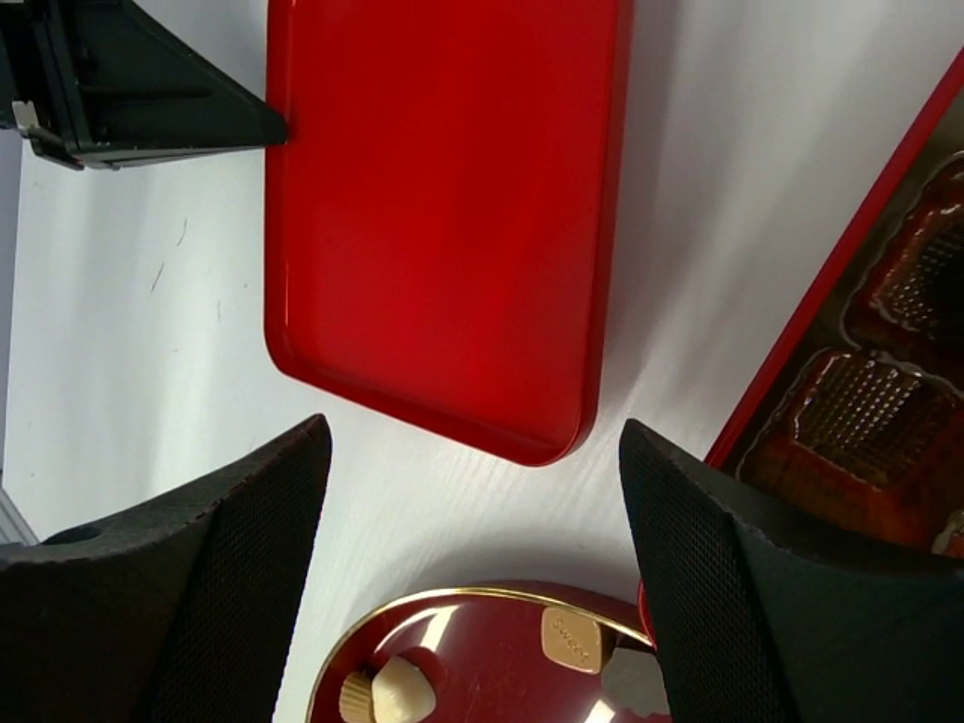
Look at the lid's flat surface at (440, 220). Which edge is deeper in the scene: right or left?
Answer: the left edge
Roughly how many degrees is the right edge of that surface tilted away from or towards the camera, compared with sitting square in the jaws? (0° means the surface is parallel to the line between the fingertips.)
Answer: towards the camera by 34 deg
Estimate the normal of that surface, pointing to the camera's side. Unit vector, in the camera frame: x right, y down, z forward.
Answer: x=-0.56, y=0.15, z=-0.81
